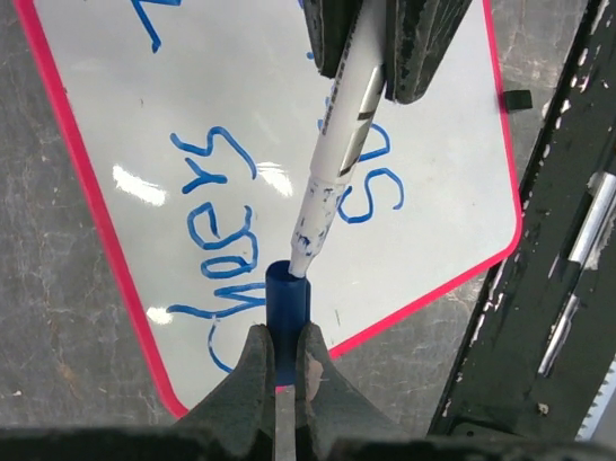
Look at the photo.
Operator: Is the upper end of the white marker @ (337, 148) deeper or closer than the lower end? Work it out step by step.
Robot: Ends: upper (383, 0); lower (296, 276)
Axis, lower to upper (right, down, forward): [0.25, -0.81, -0.54]
Result: Closer
